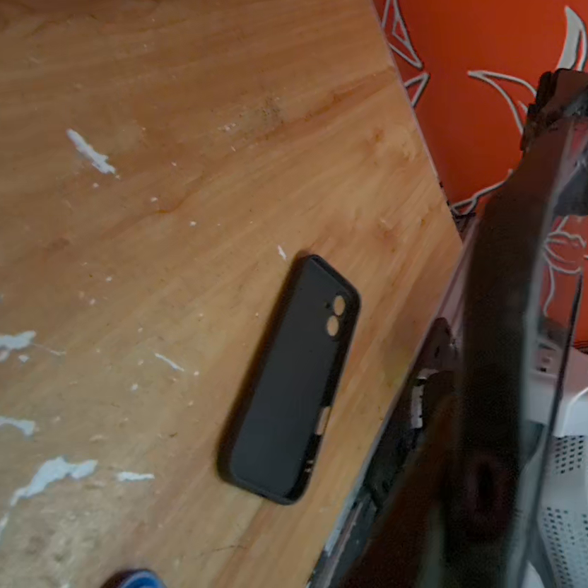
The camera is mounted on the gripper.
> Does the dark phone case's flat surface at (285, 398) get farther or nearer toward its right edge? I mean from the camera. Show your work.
Normal (right, down, forward): x=0.77, y=-0.10, z=-0.62
Result: farther
